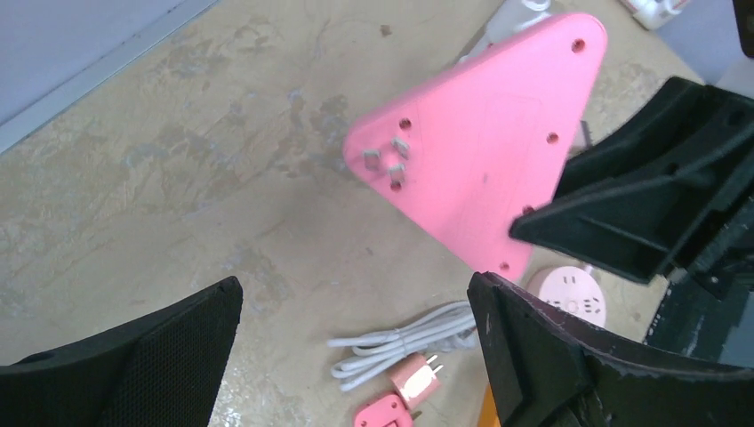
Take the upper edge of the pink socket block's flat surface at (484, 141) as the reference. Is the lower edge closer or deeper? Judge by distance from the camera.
deeper

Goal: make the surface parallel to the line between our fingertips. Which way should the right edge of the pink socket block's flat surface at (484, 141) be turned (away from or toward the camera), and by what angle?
turn it 1° toward the camera

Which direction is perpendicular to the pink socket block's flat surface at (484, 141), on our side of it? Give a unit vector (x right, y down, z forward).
(0.00, 0.48, -0.88)

